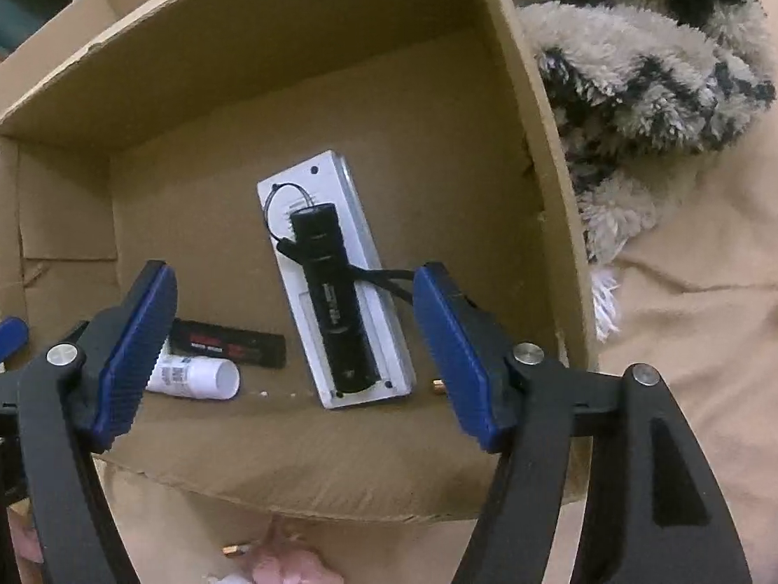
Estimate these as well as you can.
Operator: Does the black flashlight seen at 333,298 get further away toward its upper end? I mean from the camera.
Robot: no
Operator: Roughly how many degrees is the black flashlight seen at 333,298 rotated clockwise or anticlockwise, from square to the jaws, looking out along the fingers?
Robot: anticlockwise by 16 deg
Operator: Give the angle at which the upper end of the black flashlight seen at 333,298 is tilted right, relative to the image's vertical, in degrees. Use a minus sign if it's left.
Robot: -15
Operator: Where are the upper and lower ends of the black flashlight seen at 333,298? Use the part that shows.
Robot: 307,203 and 359,392
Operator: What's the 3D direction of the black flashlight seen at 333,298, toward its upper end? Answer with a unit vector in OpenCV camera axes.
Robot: [-0.25, -0.94, -0.23]
